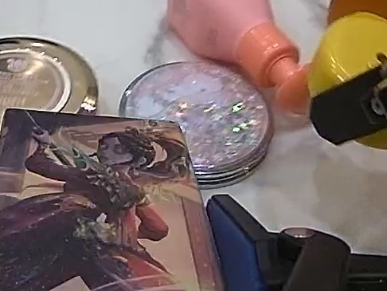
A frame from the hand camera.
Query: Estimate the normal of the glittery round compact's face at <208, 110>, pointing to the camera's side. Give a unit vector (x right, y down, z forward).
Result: (0.09, -0.62, -0.78)
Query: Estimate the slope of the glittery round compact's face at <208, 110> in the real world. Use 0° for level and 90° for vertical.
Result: 2°
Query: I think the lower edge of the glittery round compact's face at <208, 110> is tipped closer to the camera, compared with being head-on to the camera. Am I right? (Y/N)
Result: Y
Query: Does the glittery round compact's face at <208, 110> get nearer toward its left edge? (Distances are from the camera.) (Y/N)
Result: Y
